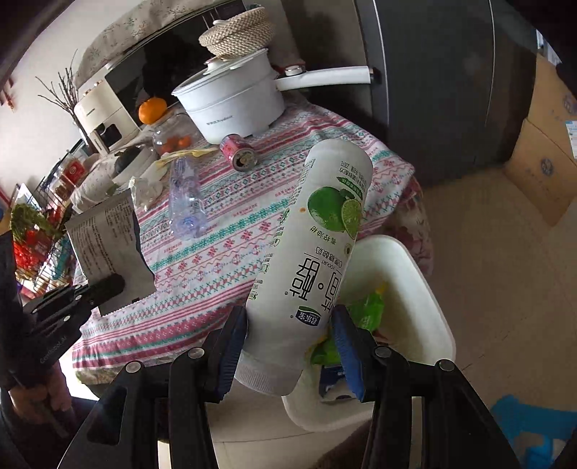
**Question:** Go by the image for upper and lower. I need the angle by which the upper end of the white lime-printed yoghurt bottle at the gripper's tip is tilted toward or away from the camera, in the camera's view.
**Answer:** 19° away from the camera

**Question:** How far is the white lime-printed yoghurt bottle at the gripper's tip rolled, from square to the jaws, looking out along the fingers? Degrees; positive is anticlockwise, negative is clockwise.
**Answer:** -21

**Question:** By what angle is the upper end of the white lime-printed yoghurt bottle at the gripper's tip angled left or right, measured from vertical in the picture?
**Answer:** 18° right

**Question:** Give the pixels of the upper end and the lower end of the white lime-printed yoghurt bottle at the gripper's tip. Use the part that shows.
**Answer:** x=345, y=140 and x=262, y=394

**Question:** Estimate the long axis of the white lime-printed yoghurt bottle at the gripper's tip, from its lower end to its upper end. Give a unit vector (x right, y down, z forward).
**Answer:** x=0.32, y=-0.89, z=0.34

